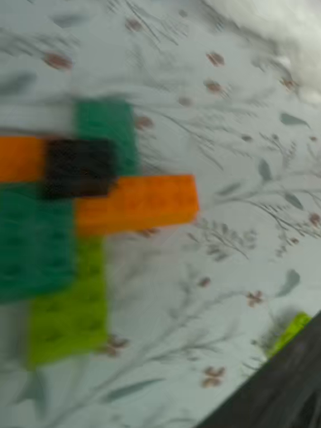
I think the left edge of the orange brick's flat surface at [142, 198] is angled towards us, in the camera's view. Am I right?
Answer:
yes
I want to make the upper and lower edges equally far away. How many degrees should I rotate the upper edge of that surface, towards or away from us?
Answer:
turn it 29° towards us
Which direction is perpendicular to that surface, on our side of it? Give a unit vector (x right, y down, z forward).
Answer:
(0.17, -0.46, -0.87)
